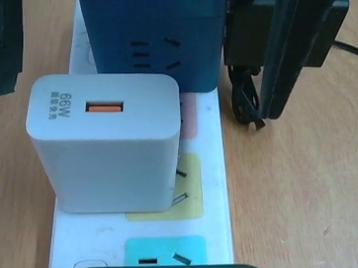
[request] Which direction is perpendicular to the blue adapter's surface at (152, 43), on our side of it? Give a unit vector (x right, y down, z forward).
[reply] x=0.07, y=0.80, z=-0.60
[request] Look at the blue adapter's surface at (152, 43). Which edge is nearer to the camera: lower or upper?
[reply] The upper edge
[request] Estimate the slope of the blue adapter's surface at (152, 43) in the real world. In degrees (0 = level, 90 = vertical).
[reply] 89 deg
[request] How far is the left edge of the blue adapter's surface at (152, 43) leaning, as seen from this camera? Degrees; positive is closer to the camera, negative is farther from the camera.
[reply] 2
